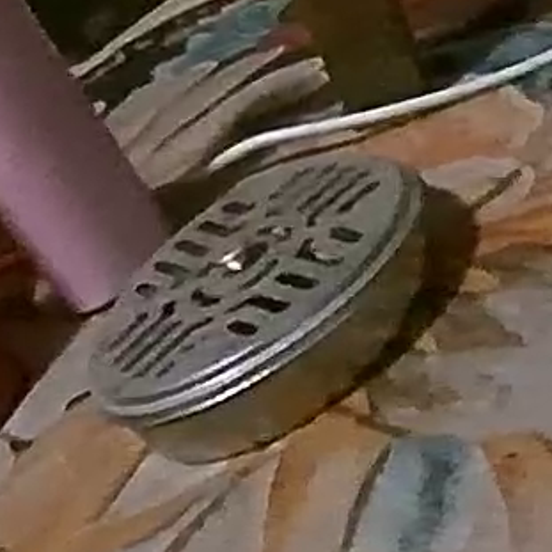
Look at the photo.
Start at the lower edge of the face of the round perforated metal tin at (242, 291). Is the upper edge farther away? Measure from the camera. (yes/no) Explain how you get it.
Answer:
Normal (right, down, forward): (-0.49, -0.74, -0.46)
Result: Yes.
